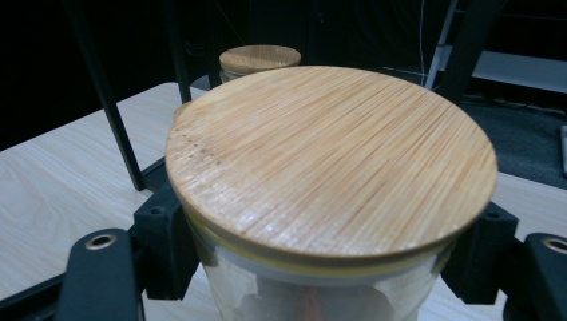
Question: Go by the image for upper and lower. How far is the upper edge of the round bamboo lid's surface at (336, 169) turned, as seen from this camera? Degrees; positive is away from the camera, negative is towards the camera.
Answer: 48

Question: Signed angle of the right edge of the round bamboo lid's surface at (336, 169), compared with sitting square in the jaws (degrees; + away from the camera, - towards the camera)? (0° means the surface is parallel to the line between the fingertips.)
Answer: 0

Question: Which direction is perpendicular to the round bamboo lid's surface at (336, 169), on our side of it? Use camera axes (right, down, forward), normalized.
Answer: [0.00, -0.76, -0.65]

